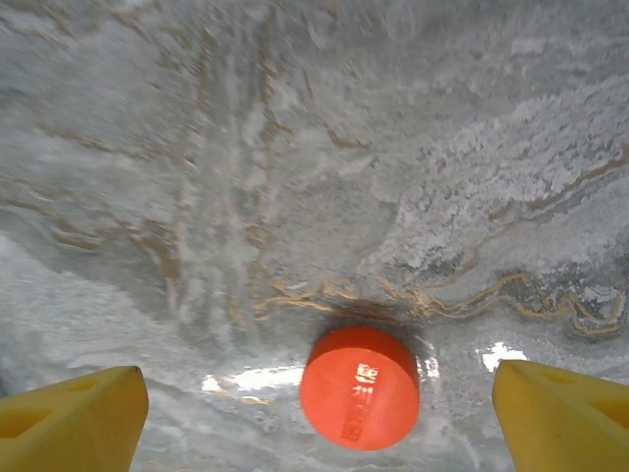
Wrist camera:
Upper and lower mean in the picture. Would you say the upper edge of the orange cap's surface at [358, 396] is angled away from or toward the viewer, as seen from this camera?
Toward
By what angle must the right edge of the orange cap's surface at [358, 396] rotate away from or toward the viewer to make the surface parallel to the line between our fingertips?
Turn it 12 degrees away from the viewer
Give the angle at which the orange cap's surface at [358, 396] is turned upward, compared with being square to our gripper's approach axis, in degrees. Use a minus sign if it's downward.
11
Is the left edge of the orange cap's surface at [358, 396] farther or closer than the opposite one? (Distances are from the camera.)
Farther
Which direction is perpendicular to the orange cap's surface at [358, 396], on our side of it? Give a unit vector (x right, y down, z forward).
(-0.22, 0.24, -0.95)
